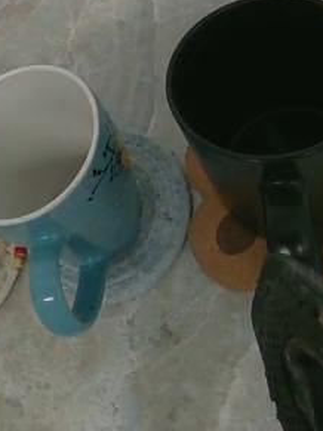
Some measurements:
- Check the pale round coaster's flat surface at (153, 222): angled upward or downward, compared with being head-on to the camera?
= up
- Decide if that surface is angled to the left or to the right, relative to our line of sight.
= left
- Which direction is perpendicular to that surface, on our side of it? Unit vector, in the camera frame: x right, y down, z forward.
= x=-0.28, y=-0.35, z=-0.89
